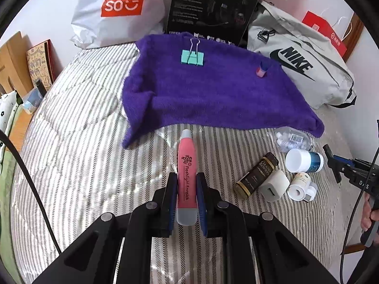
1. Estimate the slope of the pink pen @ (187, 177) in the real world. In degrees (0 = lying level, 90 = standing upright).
2 degrees
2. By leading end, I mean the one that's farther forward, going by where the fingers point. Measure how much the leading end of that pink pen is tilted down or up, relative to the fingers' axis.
43 degrees up
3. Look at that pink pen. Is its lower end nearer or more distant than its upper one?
Nearer
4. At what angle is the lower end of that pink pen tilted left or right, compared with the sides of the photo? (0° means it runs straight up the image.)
1 degree right
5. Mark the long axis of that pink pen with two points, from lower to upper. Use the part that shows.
(188, 225) and (186, 129)
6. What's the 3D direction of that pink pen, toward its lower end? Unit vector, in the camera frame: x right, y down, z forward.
[0.03, 0.86, -0.51]
